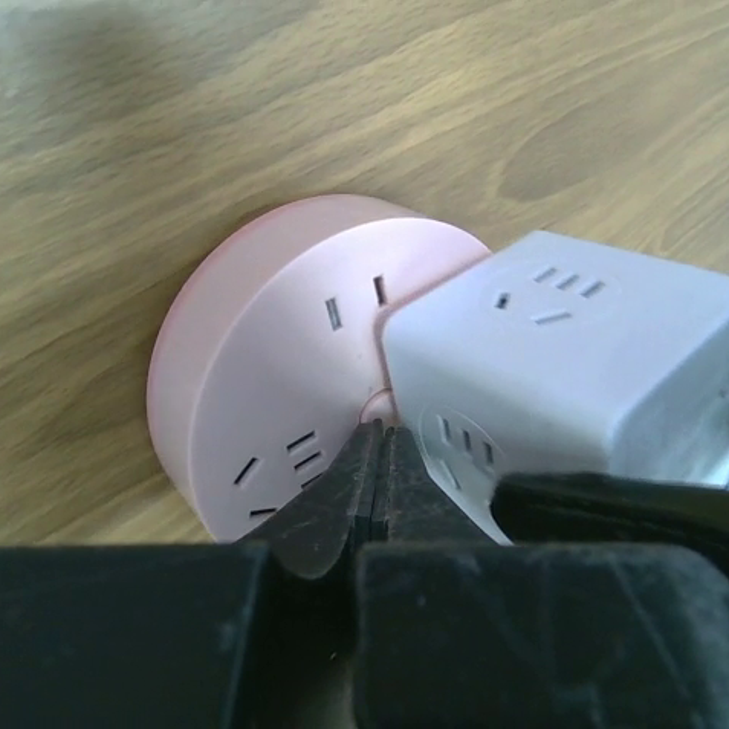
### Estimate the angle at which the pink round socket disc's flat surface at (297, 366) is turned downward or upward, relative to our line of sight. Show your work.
Normal (right, down, forward): [0.54, 0.34, -0.77]
Result: 22° down

